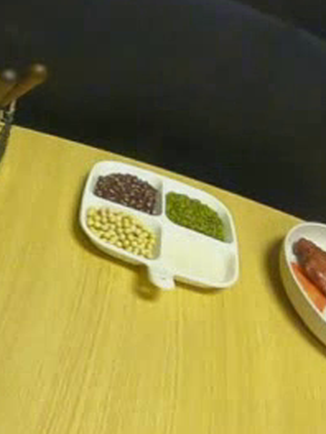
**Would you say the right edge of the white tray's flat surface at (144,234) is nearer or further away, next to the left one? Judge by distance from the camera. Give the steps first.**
Normal (right, down, forward): [0.36, -0.76, -0.54]
Result: Further away

